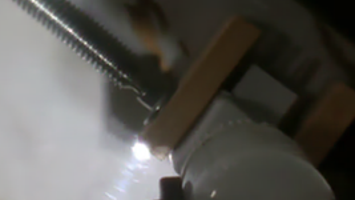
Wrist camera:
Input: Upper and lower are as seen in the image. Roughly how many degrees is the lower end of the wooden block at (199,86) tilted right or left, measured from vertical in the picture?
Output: 36 degrees left.
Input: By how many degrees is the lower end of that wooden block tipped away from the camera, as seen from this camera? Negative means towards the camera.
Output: 0
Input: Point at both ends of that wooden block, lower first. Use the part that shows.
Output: (152,153) and (247,20)
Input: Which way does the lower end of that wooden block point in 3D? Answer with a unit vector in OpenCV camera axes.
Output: x=-0.59, y=0.81, z=0.04
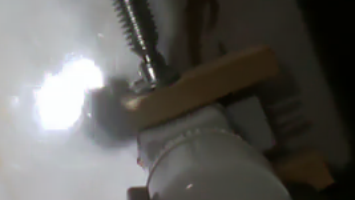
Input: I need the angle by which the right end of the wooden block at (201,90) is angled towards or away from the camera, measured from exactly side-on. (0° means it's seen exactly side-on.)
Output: 25 degrees away from the camera.
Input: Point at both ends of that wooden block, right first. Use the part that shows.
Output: (276,58) and (130,120)
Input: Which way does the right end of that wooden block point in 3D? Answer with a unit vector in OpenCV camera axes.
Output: x=0.85, y=-0.37, z=0.37
